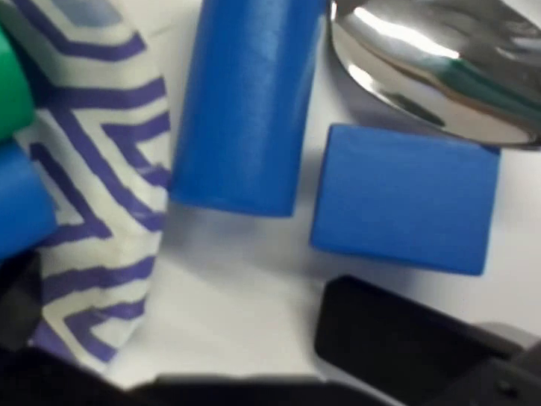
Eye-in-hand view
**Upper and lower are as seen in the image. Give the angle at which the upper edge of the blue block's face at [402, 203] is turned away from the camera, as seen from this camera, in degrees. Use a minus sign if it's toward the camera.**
3

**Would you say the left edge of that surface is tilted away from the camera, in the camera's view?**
No

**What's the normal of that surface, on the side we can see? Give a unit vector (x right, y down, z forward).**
x=0.18, y=-0.04, z=-0.98

